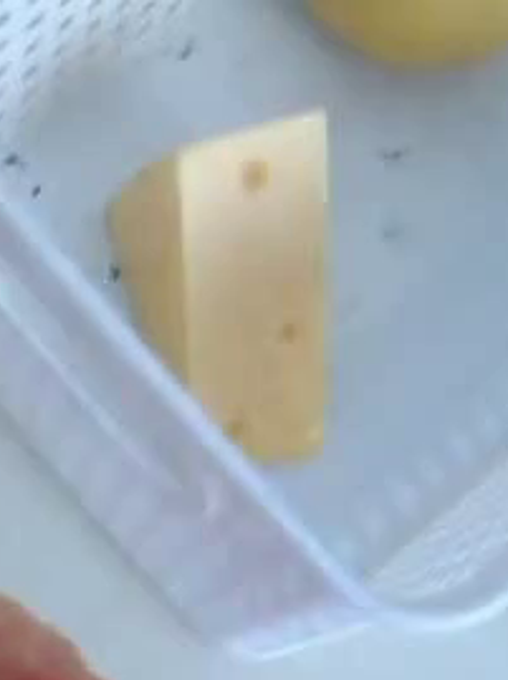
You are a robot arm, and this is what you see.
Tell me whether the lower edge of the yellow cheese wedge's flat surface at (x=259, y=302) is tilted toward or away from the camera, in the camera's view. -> away from the camera
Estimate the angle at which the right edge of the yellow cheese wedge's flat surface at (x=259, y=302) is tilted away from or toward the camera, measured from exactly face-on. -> 24° away from the camera
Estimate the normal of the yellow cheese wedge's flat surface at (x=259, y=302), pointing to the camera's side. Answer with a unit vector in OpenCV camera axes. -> (0.40, 0.20, -0.89)
